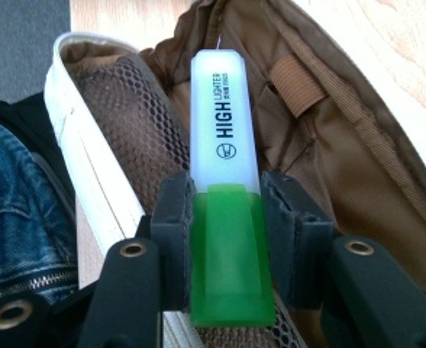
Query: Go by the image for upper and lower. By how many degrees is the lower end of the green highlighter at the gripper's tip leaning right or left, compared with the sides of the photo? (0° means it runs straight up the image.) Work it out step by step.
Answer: Ends: lower (228, 325); upper (223, 48)
Result: 1 degree right
